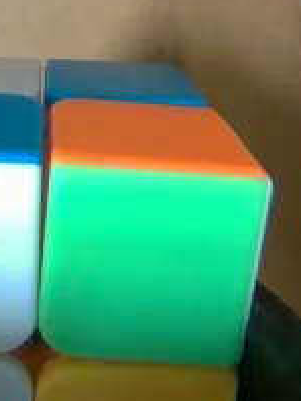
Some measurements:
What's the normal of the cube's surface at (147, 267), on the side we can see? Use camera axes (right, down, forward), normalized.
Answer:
x=0.14, y=0.43, z=-0.89
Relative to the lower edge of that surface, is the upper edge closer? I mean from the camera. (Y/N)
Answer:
Y
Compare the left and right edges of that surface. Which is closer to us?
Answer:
left
